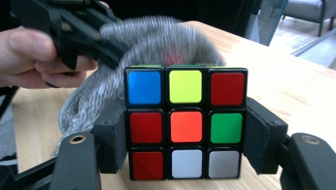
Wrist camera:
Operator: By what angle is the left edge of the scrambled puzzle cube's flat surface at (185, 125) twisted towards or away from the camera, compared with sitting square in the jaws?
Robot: 1 deg towards
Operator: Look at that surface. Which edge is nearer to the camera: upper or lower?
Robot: upper
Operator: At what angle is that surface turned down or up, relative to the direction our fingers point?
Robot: 8 deg up
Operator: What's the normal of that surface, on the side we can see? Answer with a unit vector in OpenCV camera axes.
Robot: (0.03, 0.17, -0.98)
